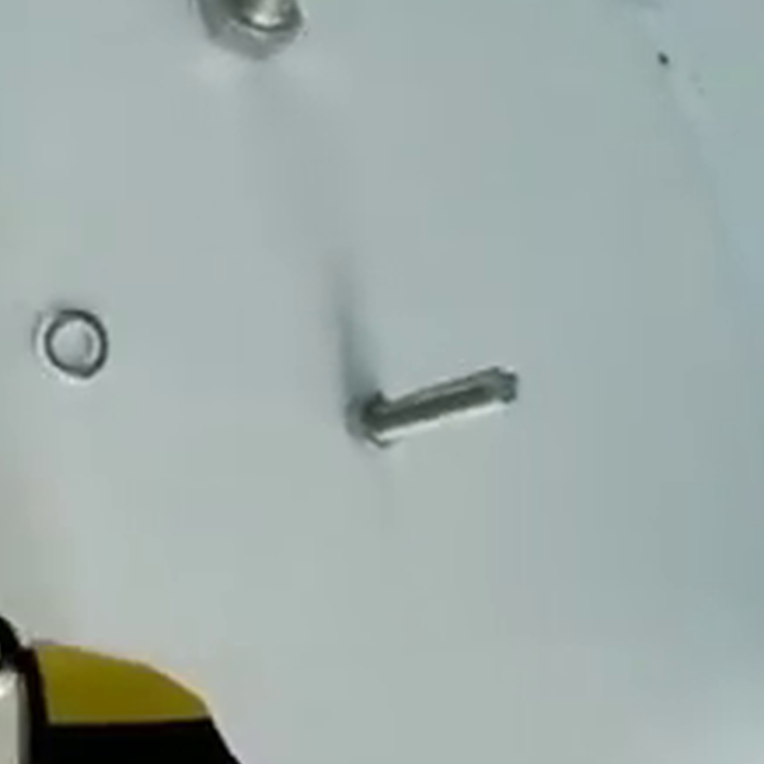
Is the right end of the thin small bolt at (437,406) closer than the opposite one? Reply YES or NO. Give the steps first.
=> Ends: right (518,381); left (355,428)
Axis, left to right (right, down, forward): x=0.54, y=-0.18, z=-0.82
Result: YES
